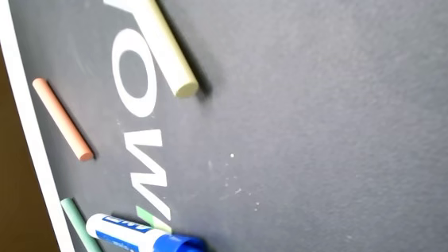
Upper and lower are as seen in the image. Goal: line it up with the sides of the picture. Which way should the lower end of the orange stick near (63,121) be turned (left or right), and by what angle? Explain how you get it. Ends: lower (87,160); upper (37,78)
Result: turn it left by 32 degrees
